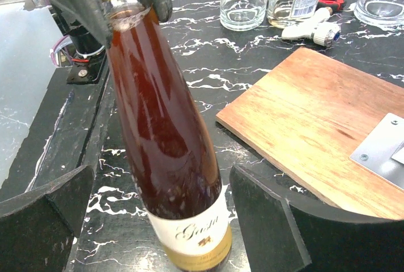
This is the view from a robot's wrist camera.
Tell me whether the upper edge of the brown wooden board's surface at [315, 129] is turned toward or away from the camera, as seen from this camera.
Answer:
away
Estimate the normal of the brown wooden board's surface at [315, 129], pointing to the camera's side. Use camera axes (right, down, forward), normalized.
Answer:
[-0.04, -0.57, -0.82]
